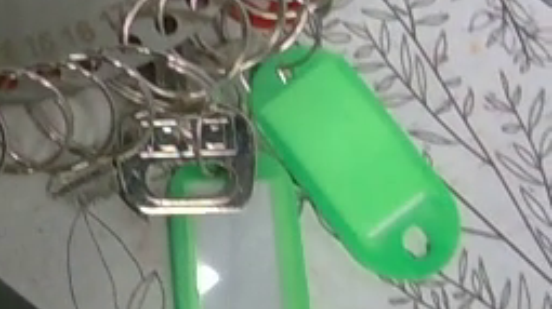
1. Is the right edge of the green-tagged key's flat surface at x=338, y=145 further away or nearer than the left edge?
further away
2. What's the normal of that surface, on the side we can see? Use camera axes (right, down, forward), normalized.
(0.41, -0.15, -0.90)
